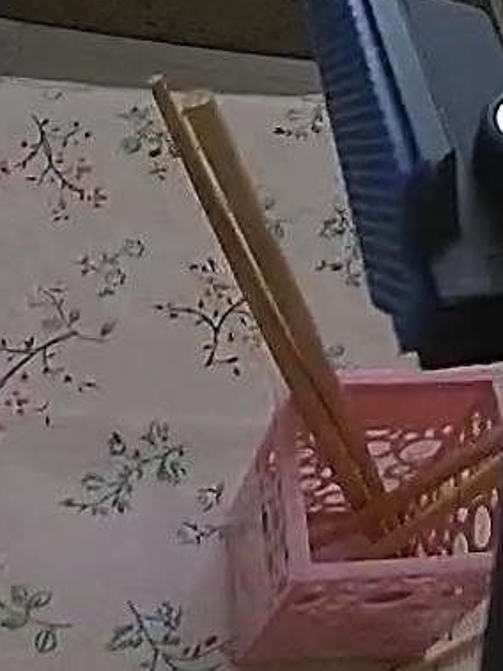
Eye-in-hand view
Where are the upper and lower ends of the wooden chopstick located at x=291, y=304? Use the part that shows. x=199, y=100 and x=384, y=501
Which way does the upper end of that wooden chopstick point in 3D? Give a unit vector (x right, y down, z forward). x=-0.32, y=-0.69, z=-0.64
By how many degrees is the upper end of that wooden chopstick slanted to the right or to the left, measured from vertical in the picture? 25 deg left
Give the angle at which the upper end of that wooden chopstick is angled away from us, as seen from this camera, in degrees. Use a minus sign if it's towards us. -42
